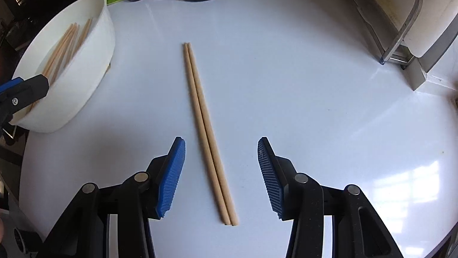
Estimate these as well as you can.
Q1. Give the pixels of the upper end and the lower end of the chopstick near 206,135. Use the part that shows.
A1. 186,43 and 231,226

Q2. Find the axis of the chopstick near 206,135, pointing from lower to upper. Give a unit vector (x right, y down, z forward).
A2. [-0.27, -0.91, 0.32]

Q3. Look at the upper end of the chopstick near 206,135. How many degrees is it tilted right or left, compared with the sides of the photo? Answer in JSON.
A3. {"direction": "left", "degrees": 14}

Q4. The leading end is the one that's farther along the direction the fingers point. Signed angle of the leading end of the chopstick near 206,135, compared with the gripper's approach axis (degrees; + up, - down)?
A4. 46

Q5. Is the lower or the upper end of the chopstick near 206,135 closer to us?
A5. the lower end

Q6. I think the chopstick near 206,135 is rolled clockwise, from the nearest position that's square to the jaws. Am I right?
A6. nope

